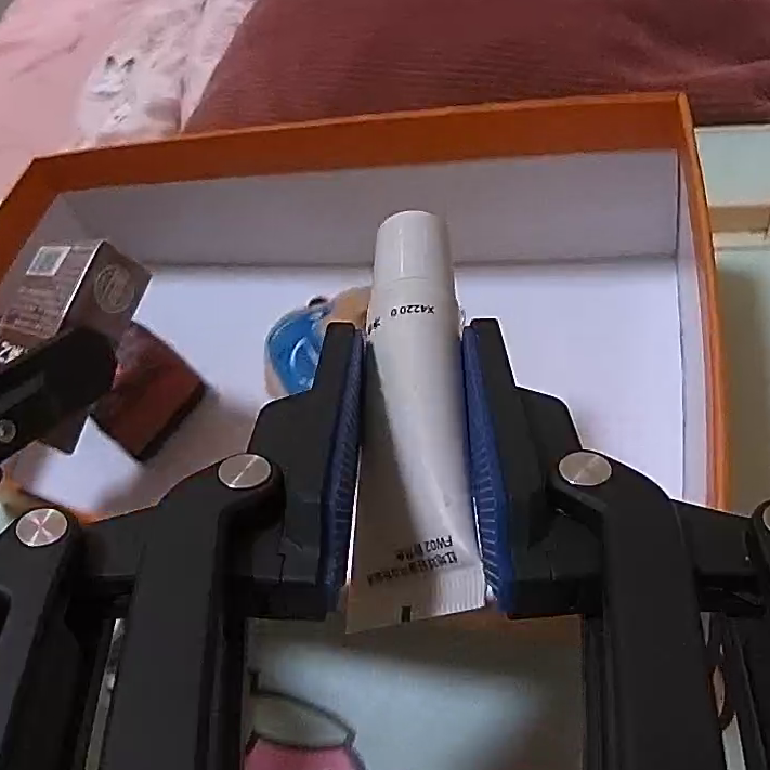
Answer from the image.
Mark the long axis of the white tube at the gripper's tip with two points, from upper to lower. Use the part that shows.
x=414, y=211 and x=414, y=631
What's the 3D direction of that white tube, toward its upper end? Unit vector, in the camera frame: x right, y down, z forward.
[0.03, -0.90, 0.44]
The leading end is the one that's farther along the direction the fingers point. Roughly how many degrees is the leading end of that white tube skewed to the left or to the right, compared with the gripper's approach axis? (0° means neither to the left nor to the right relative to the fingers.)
0°.
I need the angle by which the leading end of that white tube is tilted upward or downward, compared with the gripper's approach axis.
31° up.
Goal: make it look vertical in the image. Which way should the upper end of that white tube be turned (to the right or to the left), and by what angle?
0°.
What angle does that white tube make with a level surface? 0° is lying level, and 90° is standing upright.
3°.
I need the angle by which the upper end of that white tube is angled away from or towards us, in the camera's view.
25° away.
